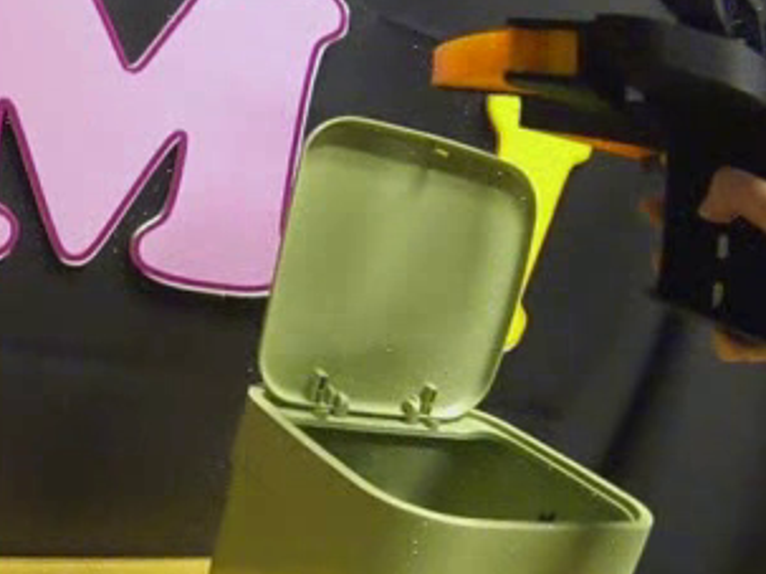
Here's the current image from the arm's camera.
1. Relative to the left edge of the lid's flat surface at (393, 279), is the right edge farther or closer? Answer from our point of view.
farther
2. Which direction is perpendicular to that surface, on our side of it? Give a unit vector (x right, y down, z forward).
(0.54, 0.21, -0.82)
